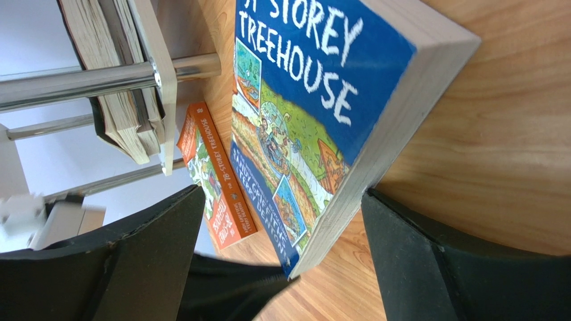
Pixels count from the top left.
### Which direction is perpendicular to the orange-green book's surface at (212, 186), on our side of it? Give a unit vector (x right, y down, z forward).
[-0.82, 0.26, -0.51]

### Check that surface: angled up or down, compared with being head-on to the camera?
down

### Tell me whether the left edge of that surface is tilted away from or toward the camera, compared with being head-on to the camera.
away from the camera

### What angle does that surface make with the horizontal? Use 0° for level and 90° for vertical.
6°

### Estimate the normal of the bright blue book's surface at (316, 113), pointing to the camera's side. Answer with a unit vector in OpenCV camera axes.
[-0.85, 0.31, -0.43]

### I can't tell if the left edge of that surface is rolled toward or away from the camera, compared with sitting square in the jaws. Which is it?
away from the camera

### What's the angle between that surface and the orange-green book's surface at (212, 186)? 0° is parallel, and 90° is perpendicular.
6°

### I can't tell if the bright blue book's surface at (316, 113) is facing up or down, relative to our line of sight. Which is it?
down

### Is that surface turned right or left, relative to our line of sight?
left

